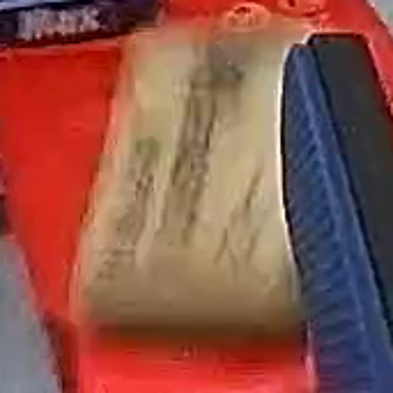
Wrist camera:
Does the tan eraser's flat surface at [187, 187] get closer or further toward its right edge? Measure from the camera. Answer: closer
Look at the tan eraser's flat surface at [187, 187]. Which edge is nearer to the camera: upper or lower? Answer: the lower edge
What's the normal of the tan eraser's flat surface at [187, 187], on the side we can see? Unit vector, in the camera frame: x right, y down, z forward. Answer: (-0.14, -0.53, -0.83)
